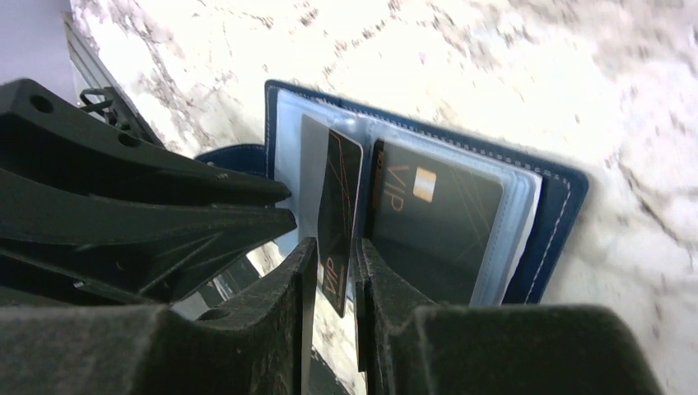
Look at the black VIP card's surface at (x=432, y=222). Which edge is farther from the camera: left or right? Left.
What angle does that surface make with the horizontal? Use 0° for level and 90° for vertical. 3 degrees.
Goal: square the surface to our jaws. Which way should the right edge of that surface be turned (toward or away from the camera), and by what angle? Turn it away from the camera by 47 degrees.
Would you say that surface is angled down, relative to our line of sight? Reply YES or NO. YES
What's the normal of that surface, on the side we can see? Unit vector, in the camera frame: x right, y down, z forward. x=-0.72, y=0.20, z=-0.66
